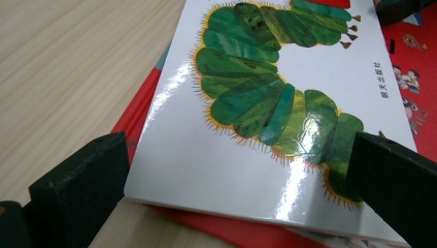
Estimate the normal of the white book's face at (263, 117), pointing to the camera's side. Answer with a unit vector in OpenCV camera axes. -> (0.08, -0.44, -0.90)
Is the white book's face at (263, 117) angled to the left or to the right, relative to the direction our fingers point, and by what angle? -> 6 deg to the right
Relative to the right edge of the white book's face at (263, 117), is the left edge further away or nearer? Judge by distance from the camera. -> nearer
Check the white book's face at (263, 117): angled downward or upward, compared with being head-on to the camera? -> upward
